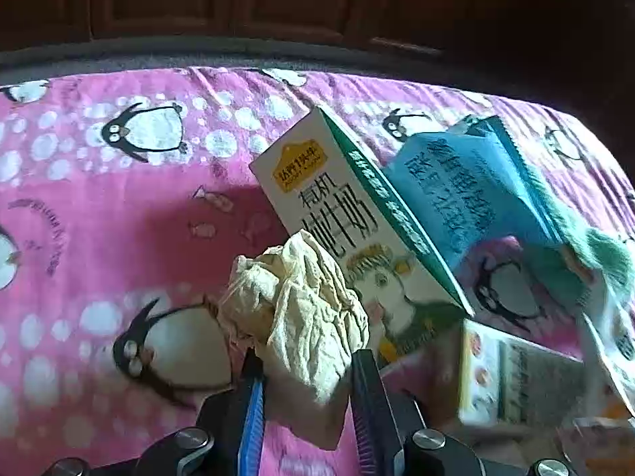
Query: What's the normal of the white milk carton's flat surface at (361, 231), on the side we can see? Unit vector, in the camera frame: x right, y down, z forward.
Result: x=-0.41, y=-0.16, z=-0.90
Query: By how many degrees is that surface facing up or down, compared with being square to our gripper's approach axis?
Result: 22 degrees up.
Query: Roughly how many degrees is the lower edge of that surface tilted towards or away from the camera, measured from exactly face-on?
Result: 11 degrees towards.
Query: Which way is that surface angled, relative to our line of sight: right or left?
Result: Left.
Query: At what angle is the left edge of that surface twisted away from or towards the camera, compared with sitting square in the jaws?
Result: 26 degrees away.
